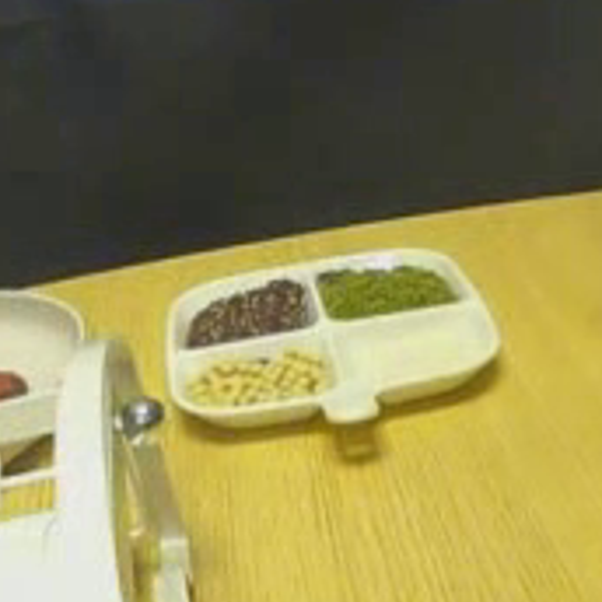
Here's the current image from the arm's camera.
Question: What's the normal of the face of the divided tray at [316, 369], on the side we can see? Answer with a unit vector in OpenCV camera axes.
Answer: [-0.17, -0.89, -0.43]

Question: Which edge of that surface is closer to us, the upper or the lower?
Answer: lower

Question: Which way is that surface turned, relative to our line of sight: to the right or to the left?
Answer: left

